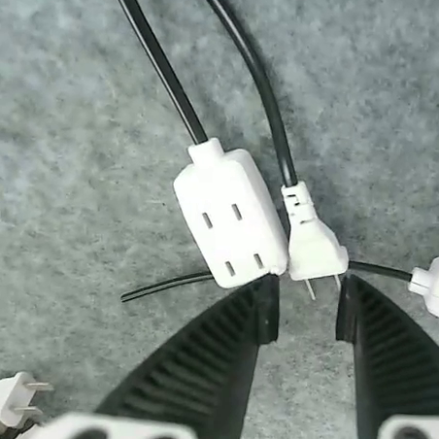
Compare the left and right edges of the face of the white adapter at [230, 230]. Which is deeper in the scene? Left
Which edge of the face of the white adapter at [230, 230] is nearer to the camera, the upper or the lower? Upper
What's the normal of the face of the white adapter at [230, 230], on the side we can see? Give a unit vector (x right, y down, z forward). (-0.25, 0.37, -0.90)
